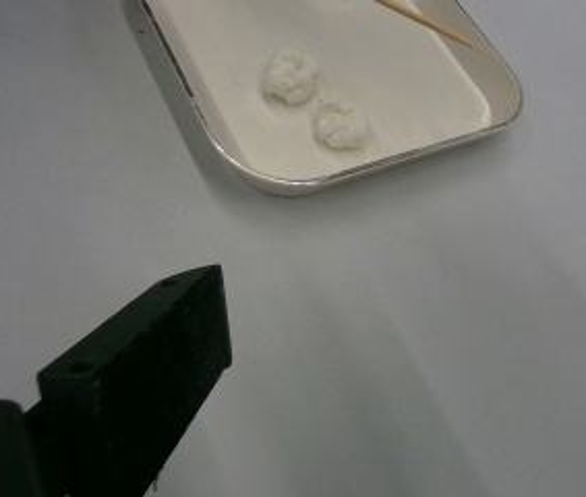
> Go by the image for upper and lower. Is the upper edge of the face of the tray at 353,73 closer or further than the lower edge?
Further
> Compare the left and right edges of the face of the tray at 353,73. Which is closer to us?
The left edge
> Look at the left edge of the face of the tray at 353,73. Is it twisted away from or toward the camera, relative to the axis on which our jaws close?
Toward the camera
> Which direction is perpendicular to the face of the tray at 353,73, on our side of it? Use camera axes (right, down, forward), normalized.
[0.10, -0.46, -0.88]
